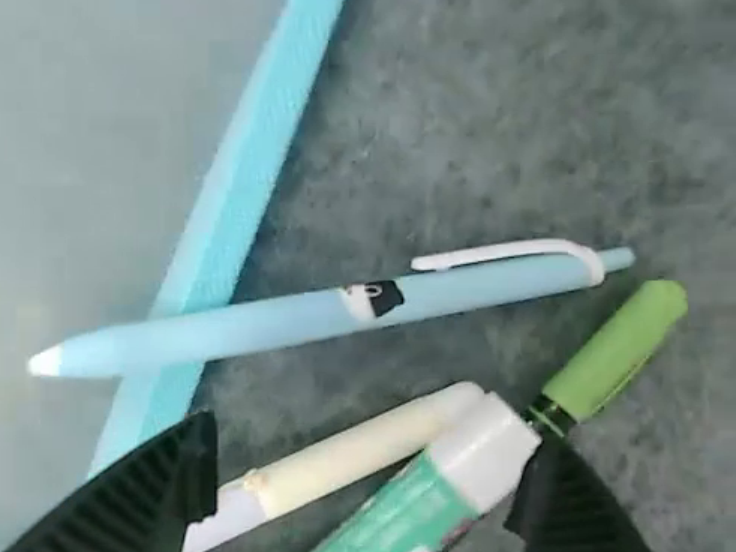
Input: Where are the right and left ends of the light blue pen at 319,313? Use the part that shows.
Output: 633,249 and 28,373
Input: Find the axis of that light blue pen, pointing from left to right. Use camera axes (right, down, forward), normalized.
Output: x=0.93, y=-0.18, z=0.33
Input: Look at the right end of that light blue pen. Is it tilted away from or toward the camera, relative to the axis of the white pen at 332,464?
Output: Away.
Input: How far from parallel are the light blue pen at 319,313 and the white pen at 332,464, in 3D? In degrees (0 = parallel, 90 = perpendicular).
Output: 17 deg.
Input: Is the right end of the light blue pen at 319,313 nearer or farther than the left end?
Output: Farther.
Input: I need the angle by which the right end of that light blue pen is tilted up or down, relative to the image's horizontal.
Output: 12 deg up.
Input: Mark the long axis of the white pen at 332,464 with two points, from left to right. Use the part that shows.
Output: 175,543 and 489,386
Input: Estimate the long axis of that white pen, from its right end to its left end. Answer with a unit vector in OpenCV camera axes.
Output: x=-0.88, y=0.43, z=-0.19
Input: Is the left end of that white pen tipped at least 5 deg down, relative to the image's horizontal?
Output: Yes.
